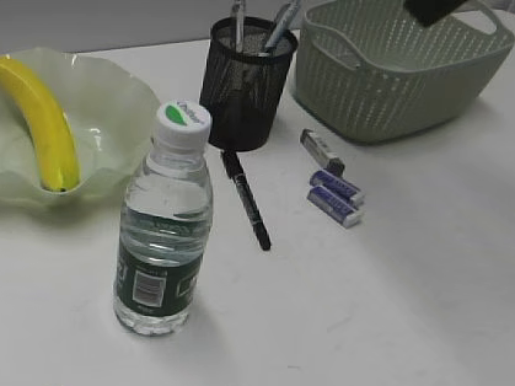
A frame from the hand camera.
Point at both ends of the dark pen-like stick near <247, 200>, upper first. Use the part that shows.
<227, 149> and <268, 250>
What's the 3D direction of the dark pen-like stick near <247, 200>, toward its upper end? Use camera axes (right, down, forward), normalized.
[-0.28, -0.64, 0.71]
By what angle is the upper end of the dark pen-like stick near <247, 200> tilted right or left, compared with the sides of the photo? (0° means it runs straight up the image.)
22 degrees left.
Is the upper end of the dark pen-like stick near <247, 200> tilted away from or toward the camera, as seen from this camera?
Away from the camera.
